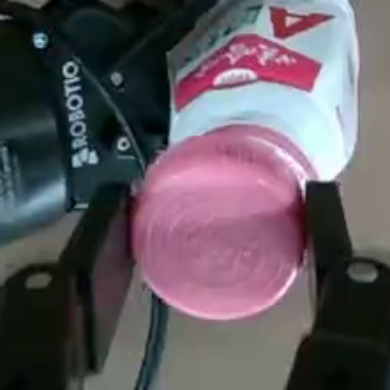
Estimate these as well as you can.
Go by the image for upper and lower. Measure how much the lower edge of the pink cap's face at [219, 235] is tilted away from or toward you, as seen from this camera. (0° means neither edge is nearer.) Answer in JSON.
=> {"direction": "away", "degrees": 21}
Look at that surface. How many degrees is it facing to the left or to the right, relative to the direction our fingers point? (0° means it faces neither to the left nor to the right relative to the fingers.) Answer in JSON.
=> {"direction": "none", "degrees": 0}
